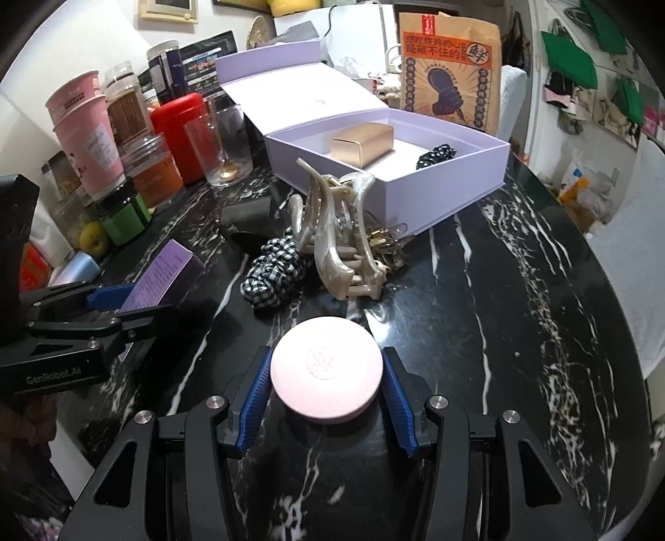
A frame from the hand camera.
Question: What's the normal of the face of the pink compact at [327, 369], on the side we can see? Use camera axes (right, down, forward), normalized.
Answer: [-0.09, -0.67, -0.74]

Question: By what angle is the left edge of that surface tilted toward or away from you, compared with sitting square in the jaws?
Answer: away from me by 6 deg

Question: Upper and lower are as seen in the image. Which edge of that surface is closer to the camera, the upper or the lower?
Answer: the lower edge

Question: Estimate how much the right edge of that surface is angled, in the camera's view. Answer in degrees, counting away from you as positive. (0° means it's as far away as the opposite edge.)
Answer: -6

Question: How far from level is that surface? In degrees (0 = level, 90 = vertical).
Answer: 3 deg

